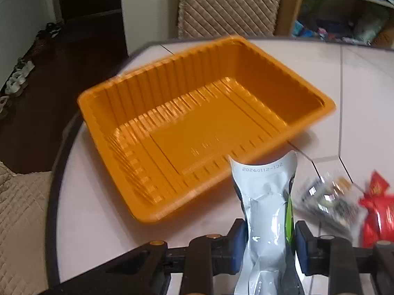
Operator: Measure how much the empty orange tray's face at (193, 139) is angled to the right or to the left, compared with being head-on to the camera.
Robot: 4° left.
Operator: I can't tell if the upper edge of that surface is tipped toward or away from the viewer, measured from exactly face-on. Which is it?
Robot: Away.
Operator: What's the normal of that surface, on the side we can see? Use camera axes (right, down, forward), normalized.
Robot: [-0.04, -0.63, -0.78]
